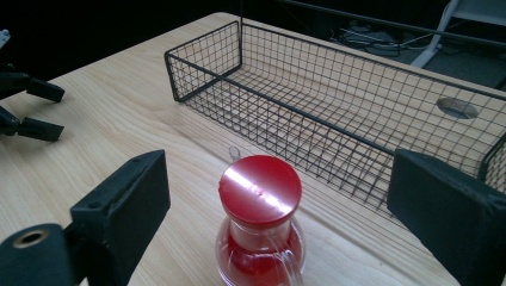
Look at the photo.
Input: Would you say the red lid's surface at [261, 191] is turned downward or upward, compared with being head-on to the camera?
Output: Up
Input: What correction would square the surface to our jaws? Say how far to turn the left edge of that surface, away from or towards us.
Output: Turn it 2° towards us
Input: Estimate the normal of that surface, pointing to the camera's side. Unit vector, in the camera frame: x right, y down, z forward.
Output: [-0.02, -0.71, -0.70]
